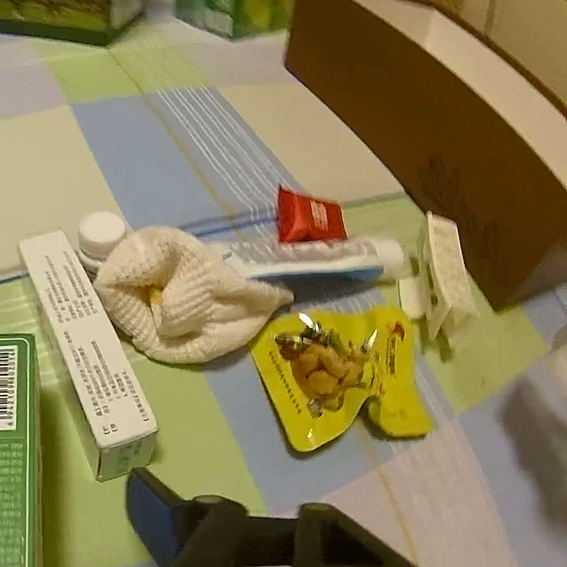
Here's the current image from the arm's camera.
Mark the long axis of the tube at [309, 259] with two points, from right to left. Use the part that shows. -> [408, 260] and [209, 261]
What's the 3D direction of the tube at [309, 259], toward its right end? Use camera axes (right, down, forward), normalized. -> [0.88, -0.04, 0.48]
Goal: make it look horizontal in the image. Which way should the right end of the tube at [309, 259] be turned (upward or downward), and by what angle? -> 0°.
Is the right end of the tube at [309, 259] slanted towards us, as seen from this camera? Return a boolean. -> False
